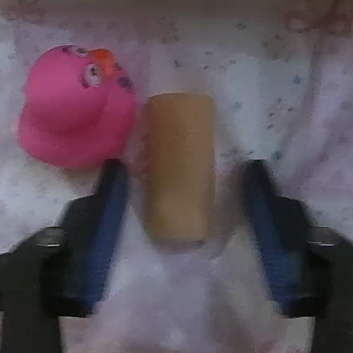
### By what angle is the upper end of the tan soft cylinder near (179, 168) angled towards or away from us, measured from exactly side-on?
Towards by 5°

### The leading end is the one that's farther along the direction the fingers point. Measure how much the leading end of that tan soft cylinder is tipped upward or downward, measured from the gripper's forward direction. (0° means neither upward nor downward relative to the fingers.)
Up by 66°

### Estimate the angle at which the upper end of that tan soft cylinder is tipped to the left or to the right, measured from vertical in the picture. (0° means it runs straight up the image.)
Right by 5°

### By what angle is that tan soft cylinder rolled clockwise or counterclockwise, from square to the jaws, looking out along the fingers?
CW by 6°

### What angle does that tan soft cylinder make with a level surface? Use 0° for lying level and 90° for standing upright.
1°

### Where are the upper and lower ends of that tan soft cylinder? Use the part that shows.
(186, 93) and (172, 242)

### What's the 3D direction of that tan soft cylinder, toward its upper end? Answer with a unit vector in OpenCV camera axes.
[0.09, -0.99, -0.11]

